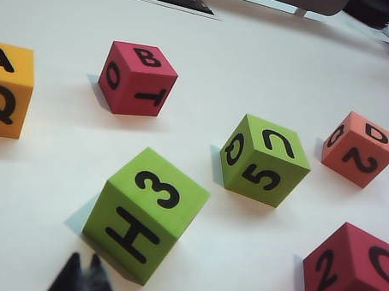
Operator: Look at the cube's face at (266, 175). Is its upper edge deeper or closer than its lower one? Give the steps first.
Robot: Normal (right, down, forward): x=0.01, y=0.63, z=-0.78
Result: Closer
